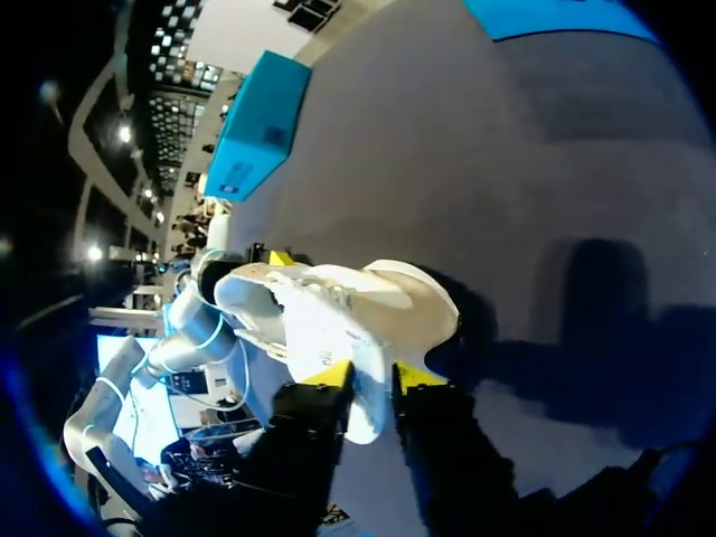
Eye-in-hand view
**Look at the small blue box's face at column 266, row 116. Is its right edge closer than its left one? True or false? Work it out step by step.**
Normal (right, down, forward): (0.67, -0.02, -0.74)
Result: False

